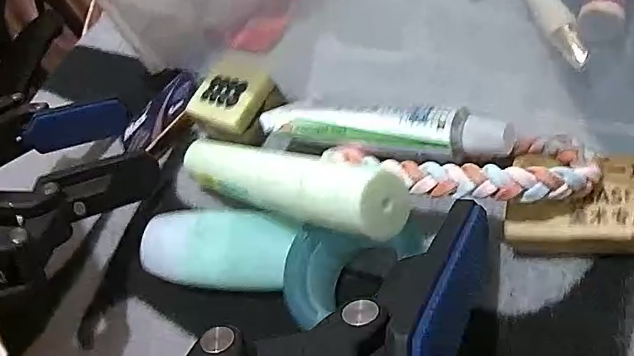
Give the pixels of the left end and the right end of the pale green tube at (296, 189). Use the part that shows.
(185, 156) and (411, 215)
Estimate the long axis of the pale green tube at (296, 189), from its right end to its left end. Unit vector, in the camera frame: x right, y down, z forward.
[-0.61, -0.11, 0.78]
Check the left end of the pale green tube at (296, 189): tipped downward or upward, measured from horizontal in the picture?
Upward.
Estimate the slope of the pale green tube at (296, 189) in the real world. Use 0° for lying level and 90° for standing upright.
13°.
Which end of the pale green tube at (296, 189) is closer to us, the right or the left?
The right end.
